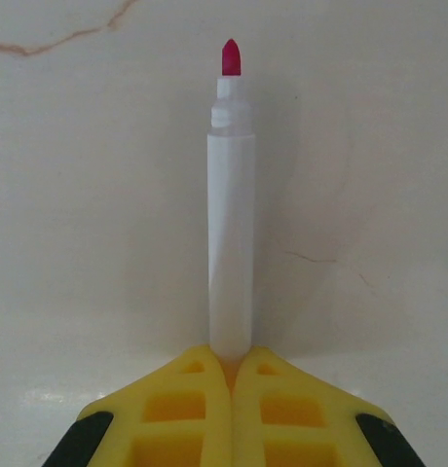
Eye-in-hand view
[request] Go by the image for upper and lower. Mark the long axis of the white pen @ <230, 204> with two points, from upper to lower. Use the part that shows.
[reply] <230, 39> and <231, 361>
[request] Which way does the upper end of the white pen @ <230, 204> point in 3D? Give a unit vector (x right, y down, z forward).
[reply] [0.00, -0.97, -0.23]
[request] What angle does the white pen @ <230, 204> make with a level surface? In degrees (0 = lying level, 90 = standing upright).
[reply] 1 degree
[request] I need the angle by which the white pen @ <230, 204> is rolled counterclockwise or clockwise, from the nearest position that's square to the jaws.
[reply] 0 degrees
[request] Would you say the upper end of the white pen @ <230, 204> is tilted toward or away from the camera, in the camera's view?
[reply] Toward
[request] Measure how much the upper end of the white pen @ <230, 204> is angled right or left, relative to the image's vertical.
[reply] 0 degrees
